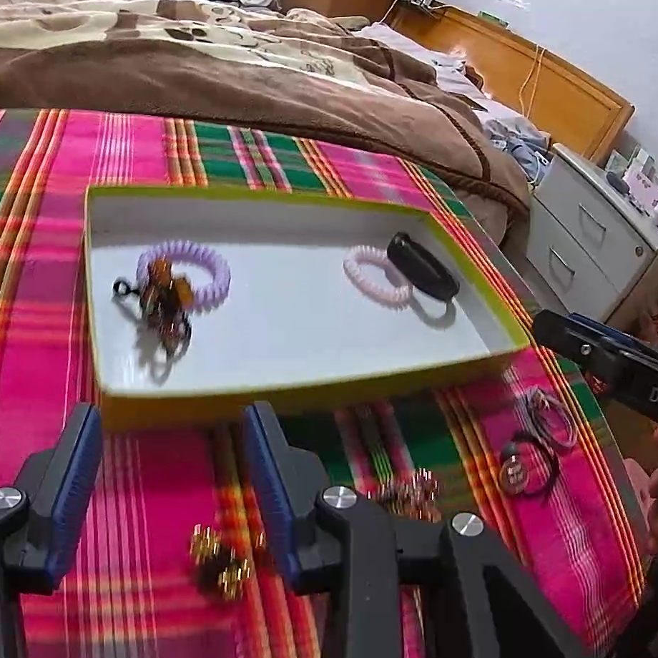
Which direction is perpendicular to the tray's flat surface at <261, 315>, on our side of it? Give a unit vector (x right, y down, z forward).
x=0.40, y=-0.64, z=-0.66
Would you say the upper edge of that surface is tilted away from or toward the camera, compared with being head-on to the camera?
Away
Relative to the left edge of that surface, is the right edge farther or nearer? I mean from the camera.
Farther
